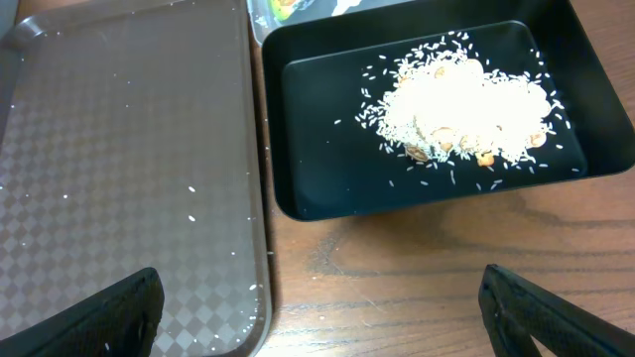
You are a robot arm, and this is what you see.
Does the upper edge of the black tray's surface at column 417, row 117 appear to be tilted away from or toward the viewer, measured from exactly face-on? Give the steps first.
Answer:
Normal (right, down, forward): [-0.12, -0.29, -0.95]
Result: away
